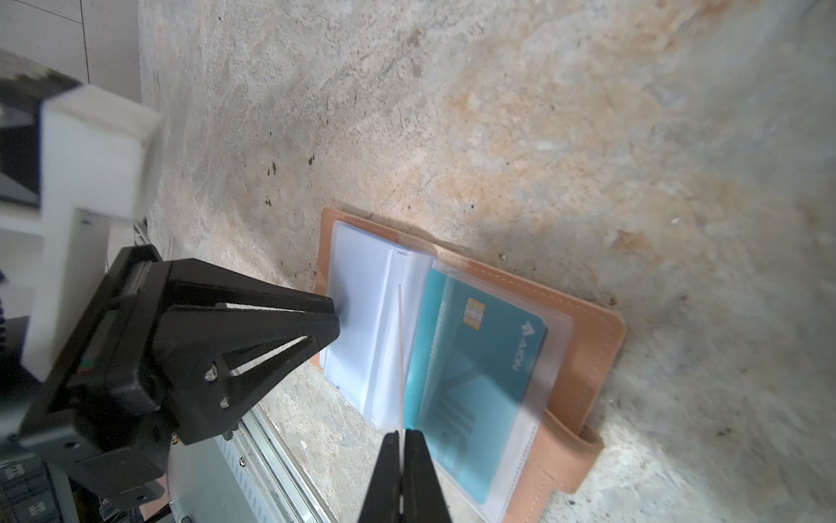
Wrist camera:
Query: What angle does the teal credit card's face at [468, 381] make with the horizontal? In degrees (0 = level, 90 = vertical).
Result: 5°
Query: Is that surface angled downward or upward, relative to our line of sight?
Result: downward
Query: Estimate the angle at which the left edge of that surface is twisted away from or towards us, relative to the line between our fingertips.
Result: away from us by 43°
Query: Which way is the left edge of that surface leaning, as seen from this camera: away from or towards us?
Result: away from us
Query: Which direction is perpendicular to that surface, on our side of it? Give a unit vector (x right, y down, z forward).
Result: x=-0.65, y=0.08, z=-0.75
